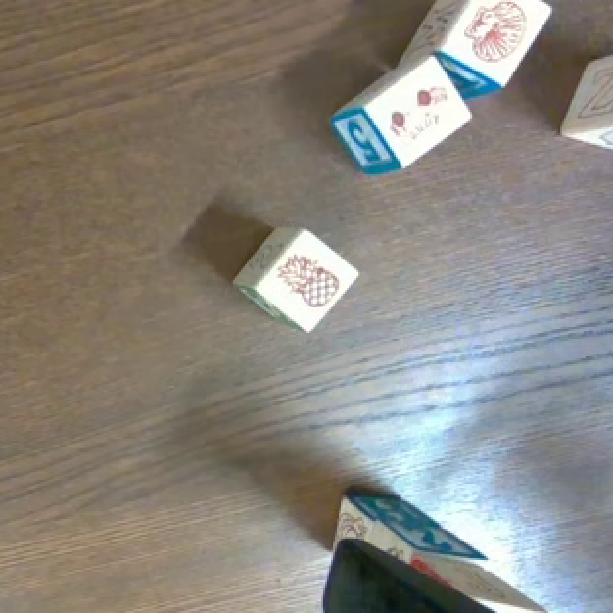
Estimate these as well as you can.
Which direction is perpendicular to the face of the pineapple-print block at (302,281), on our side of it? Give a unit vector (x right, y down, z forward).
x=0.38, y=0.12, z=-0.92
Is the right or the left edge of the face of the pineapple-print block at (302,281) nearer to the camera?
the left edge
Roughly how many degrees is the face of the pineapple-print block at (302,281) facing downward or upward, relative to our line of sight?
5° downward
